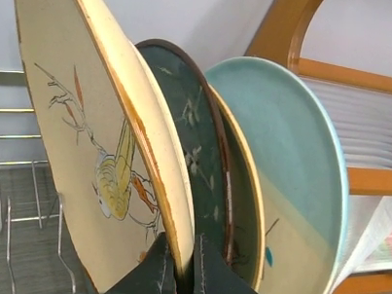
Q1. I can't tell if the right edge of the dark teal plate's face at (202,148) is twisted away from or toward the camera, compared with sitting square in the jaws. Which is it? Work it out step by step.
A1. Normal (right, down, forward): [-0.76, -0.09, -0.64]
Line between the fingertips: [1.00, 0.01, 0.01]
Result: toward

